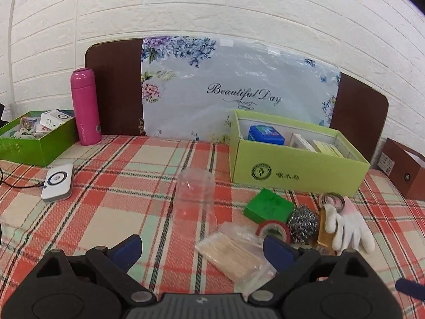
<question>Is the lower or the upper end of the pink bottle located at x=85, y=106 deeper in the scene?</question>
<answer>lower</answer>
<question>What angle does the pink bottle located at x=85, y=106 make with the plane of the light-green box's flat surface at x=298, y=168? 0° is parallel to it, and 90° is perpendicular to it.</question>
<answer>2 deg</answer>
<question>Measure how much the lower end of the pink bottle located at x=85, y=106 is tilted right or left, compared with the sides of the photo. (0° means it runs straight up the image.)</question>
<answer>7 deg right</answer>
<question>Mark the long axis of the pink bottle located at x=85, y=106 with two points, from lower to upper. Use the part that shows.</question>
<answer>x=91, y=144 and x=82, y=68</answer>
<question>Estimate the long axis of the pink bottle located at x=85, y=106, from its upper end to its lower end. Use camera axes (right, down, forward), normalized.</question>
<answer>x=-0.13, y=0.85, z=0.51</answer>
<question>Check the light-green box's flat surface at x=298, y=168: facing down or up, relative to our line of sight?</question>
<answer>down</answer>
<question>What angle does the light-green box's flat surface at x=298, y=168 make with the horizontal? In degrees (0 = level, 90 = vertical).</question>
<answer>88 deg</answer>
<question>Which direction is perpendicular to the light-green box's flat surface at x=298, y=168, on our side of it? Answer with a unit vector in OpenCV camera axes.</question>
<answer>x=-0.05, y=0.53, z=-0.84</answer>
